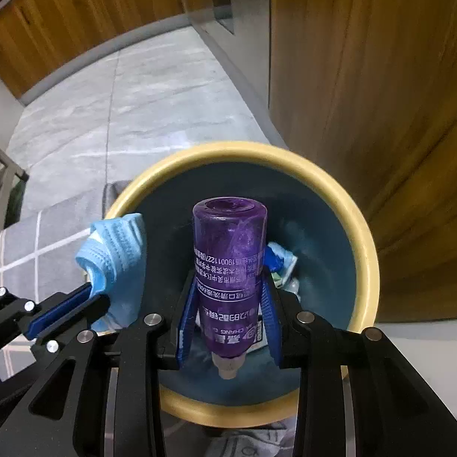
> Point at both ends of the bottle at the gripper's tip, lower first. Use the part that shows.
[229, 378] and [230, 197]
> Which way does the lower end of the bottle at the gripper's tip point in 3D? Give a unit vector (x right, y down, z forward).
(0.00, 0.93, 0.37)
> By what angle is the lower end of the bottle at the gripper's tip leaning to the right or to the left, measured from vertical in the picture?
0°
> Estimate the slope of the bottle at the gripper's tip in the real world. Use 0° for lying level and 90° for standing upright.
41°
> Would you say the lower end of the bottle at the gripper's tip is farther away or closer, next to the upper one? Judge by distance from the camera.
farther away
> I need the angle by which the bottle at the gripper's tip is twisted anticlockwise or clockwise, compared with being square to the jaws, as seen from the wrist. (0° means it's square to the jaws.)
0°
